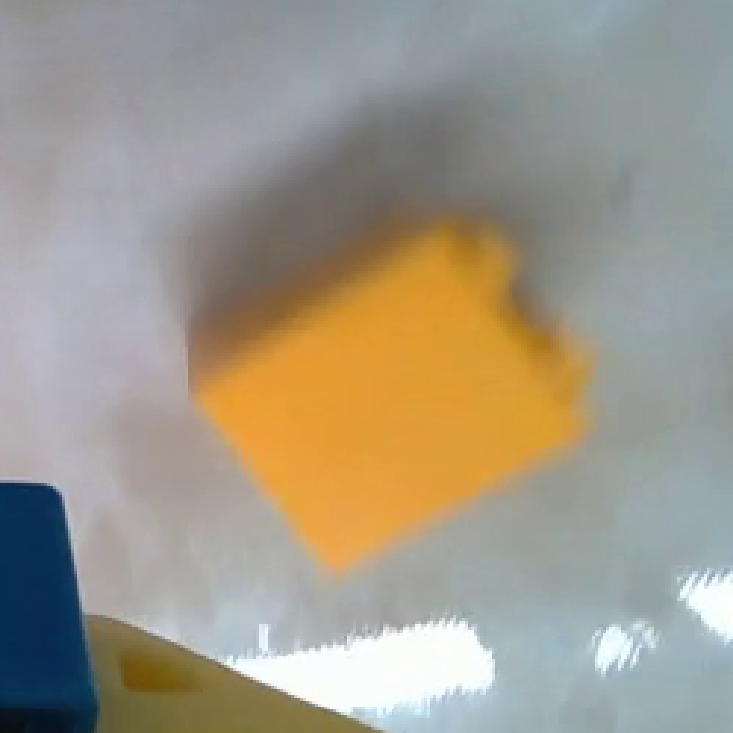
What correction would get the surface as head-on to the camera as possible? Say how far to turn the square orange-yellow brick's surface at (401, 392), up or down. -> Turn it 14 degrees up.
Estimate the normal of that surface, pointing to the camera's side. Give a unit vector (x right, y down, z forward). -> x=0.14, y=0.22, z=-0.96
